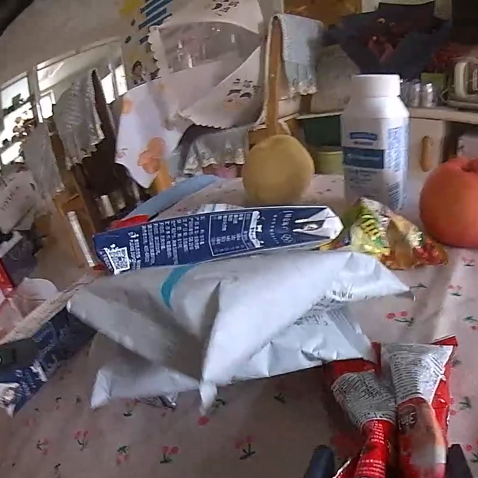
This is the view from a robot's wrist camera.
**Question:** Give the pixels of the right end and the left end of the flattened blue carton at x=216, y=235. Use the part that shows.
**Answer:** x=342, y=225 and x=94, y=260

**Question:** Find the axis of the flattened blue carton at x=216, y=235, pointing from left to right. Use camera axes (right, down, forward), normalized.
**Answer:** [0.98, -0.09, 0.20]

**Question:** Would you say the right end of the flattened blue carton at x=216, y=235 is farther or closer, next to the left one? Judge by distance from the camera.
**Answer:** Farther

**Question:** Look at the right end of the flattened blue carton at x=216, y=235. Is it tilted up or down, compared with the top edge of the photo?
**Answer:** Up

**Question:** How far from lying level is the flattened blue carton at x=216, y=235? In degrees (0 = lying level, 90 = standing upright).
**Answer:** 16 degrees

